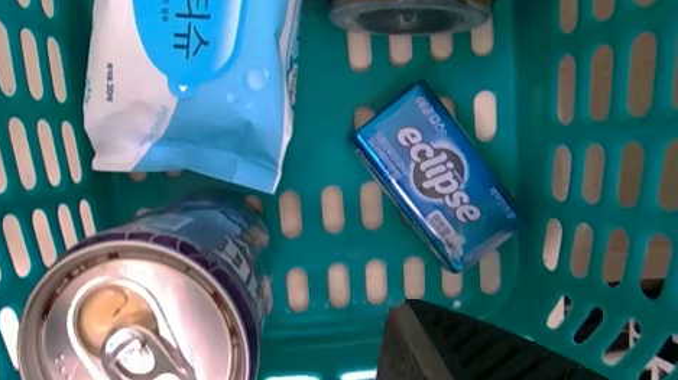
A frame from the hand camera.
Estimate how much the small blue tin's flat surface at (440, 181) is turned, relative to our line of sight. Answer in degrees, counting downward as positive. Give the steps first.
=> Normal (right, down, forward): [0.09, 0.04, -0.99]
Result: 2
